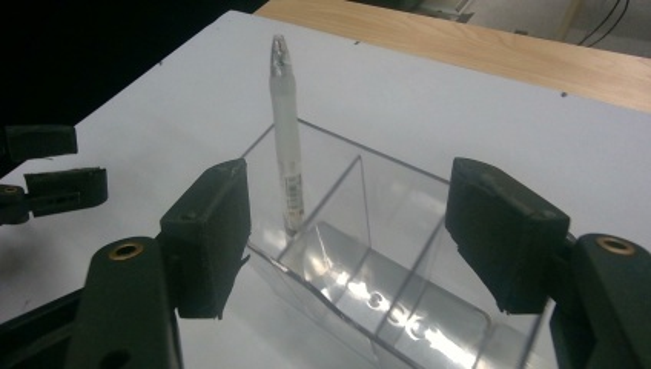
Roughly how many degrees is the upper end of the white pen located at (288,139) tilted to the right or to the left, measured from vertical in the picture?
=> To the left by 4°
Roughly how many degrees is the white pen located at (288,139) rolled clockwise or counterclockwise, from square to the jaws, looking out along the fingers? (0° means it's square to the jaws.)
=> Counterclockwise by 2°
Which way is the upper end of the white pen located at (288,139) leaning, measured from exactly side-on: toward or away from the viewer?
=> Toward the viewer
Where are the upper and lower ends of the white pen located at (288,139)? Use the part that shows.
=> (280,35) and (295,235)
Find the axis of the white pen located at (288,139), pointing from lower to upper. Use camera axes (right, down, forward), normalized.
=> x=-0.03, y=-0.91, z=-0.42
